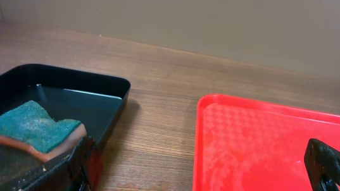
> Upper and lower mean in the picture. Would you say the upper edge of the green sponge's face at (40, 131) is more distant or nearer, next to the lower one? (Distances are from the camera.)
more distant
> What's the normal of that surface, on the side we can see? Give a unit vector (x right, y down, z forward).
x=0.04, y=-0.72, z=-0.69
